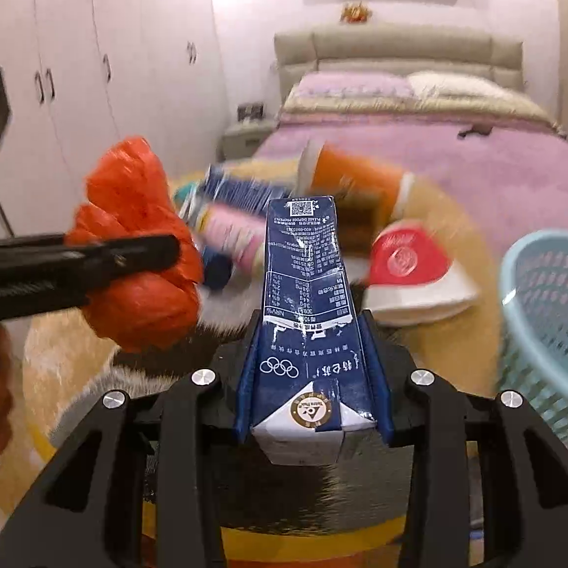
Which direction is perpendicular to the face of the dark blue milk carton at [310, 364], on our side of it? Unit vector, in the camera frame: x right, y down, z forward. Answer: x=-0.08, y=-0.76, z=-0.65
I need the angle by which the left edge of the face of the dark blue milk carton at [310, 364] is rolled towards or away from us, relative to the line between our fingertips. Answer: 1 degree away
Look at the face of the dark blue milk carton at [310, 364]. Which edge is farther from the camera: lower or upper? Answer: upper
